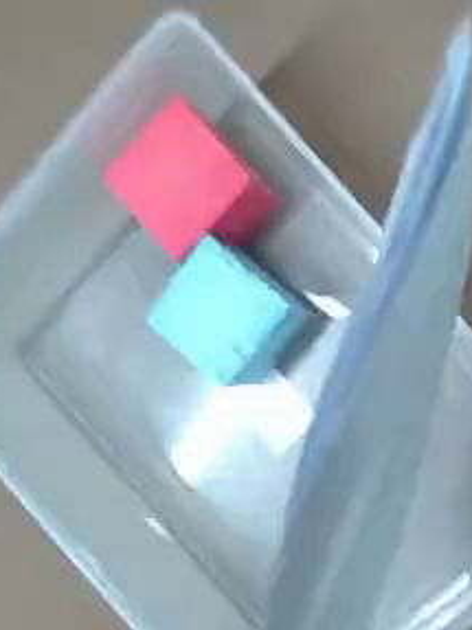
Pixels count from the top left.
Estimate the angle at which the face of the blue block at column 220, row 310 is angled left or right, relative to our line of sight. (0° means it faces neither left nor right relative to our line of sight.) left by 16 degrees
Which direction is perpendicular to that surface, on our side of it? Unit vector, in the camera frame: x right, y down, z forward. [-0.26, -0.06, -0.96]
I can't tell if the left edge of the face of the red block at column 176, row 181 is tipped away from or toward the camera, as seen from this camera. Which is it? away from the camera
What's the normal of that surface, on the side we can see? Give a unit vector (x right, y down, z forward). [-0.32, -0.05, -0.95]
